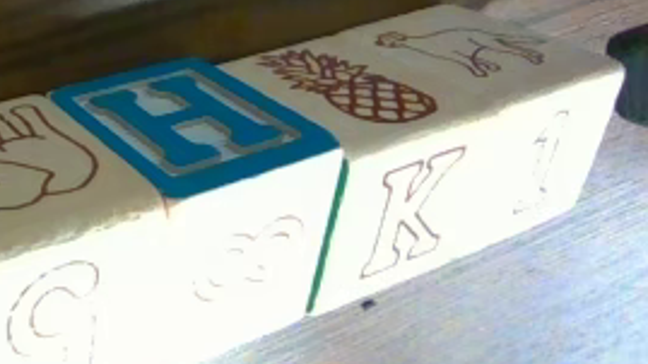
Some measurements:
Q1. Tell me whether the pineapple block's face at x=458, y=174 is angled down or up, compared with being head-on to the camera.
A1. Down.

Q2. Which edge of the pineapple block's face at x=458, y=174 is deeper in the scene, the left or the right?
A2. Right.

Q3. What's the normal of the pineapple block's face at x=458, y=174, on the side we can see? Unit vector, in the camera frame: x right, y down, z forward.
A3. [0.72, 0.49, -0.49]

